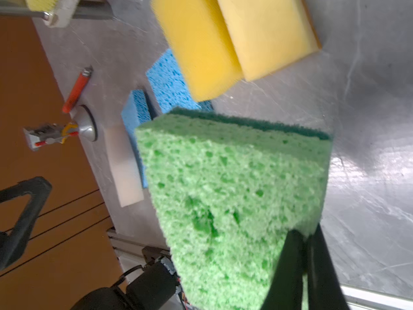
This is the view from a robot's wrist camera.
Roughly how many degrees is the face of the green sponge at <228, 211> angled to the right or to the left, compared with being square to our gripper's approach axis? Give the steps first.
Normal (right, down, forward): x=-0.52, y=0.52, z=-0.67
Fingers: x=0.33, y=-0.61, z=0.72
Result: 11° left

